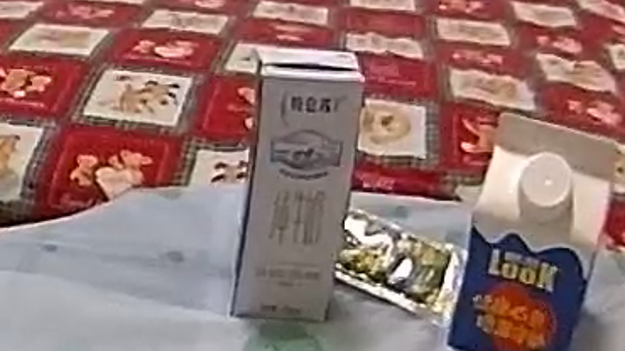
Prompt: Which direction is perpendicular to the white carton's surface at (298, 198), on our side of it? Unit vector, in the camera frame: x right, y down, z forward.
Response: (0.11, 0.41, -0.90)

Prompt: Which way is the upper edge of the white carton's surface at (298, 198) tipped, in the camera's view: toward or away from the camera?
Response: Toward

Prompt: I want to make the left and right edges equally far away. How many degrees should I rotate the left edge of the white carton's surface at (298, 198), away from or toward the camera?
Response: Turn it away from the camera by 6°

